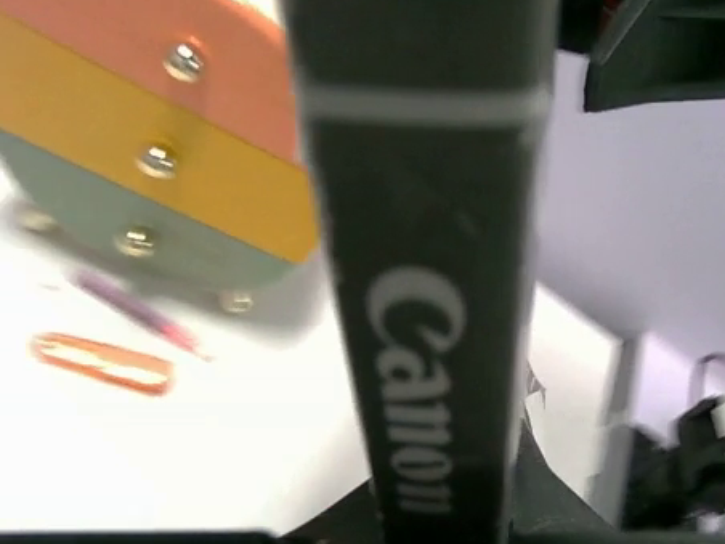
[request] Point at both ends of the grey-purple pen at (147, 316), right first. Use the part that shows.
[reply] (211, 357) and (77, 272)
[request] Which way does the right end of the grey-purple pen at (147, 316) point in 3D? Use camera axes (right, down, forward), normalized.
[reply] x=0.82, y=0.56, z=-0.06
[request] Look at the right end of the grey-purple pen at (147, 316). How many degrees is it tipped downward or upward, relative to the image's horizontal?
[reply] 32° downward
